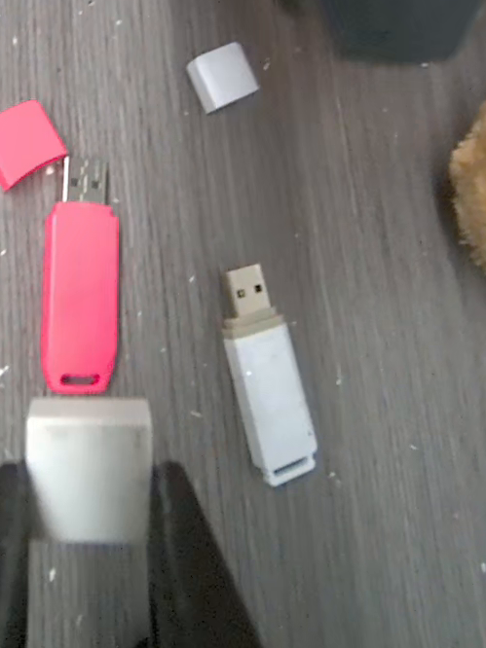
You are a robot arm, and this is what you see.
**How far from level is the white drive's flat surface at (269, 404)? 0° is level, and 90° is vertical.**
4 degrees.

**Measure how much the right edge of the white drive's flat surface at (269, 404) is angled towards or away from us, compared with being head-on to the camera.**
32 degrees away.

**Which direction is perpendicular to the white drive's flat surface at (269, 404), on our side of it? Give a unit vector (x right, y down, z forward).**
(0.50, 0.01, -0.87)

